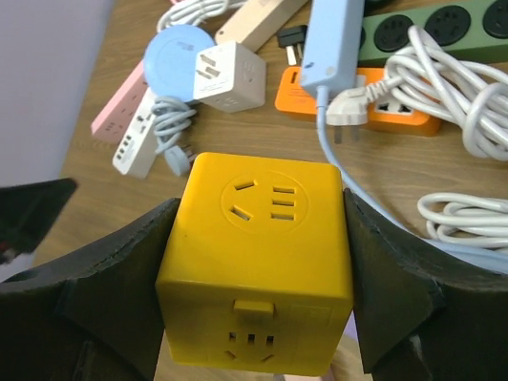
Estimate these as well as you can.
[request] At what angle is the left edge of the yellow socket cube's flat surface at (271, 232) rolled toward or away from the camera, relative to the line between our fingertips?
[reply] 5 degrees toward
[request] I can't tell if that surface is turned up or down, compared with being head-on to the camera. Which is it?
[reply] Up
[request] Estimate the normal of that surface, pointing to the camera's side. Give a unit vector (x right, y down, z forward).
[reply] x=0.03, y=-0.67, z=-0.74
